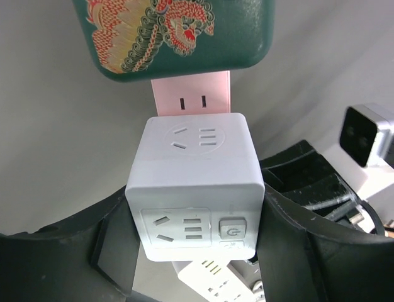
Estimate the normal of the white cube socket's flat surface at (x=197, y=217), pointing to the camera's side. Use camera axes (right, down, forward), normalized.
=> x=0.01, y=0.56, z=-0.83
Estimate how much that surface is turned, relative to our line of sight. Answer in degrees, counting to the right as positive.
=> 1
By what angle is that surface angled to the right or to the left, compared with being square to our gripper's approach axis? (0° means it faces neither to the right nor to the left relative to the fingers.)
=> right by 1°
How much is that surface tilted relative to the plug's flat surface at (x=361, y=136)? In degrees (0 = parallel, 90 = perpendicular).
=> 87°
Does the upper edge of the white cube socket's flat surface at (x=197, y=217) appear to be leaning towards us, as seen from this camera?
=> yes
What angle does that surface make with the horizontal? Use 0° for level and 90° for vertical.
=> 24°
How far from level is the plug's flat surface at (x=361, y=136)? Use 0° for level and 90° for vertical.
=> 70°
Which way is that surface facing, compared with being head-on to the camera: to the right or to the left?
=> left
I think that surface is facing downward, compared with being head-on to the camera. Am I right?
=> yes
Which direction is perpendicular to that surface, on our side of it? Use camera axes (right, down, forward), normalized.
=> x=-0.99, y=0.11, z=0.01
